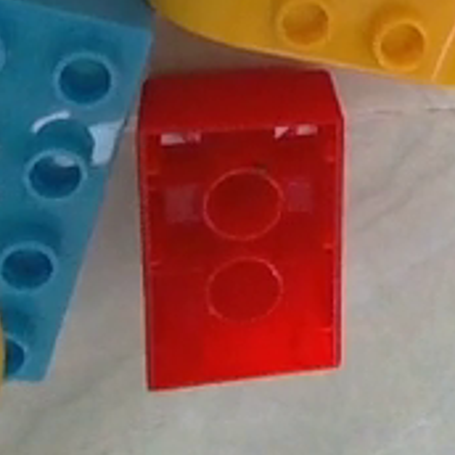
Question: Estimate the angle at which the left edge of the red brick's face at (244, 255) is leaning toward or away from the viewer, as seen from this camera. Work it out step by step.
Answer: Normal (right, down, forward): x=0.06, y=0.47, z=-0.88
Result: toward the viewer by 5 deg

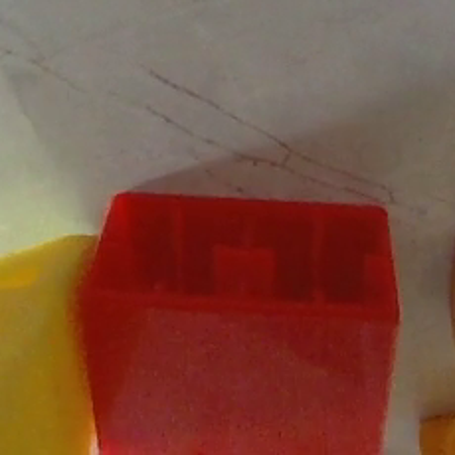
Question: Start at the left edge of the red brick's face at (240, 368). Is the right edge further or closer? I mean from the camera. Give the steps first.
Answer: Normal (right, down, forward): x=-0.12, y=0.65, z=-0.75
Result: closer

